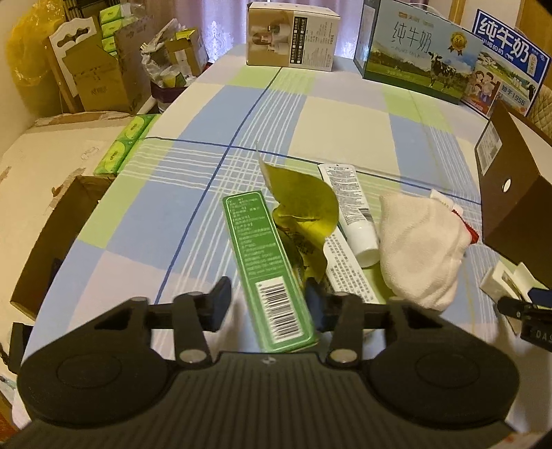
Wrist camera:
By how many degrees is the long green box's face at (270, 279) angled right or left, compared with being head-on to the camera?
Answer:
0°.
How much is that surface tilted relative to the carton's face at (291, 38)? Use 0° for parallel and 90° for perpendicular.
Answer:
89°.
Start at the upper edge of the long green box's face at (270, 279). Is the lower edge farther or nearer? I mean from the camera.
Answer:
Nearer.
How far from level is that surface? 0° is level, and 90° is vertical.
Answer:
3°.
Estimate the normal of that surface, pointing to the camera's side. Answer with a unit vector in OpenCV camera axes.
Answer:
[0.02, -0.56, -0.83]
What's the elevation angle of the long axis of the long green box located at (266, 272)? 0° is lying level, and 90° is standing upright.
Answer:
0°.
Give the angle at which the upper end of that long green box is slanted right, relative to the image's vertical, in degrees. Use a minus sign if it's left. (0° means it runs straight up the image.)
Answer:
-18
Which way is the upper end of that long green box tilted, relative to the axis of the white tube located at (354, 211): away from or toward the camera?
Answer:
Toward the camera.
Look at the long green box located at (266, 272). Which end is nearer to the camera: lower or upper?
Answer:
The lower end.
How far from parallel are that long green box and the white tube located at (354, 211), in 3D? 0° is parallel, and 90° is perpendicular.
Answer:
24°.
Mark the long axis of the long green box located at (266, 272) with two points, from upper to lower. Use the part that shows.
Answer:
(241, 191) and (292, 351)
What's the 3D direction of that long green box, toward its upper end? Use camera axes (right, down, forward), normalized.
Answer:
[-0.30, -0.79, 0.53]
